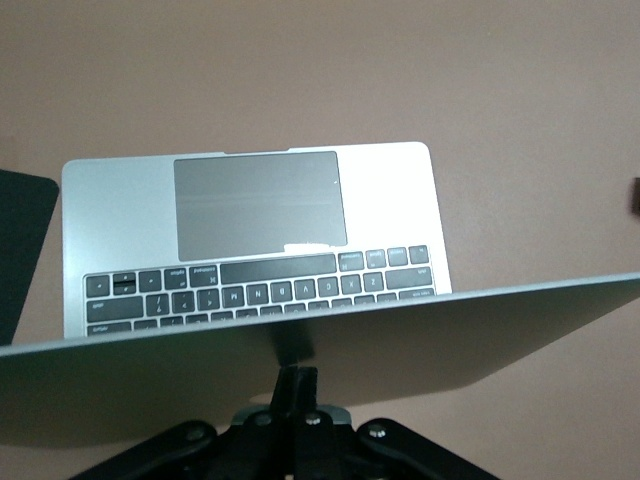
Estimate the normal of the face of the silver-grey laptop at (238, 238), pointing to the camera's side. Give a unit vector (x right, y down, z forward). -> x=0.13, y=-0.19, z=-0.97
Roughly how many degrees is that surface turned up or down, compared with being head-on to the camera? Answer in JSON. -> {"direction": "up", "degrees": 11}
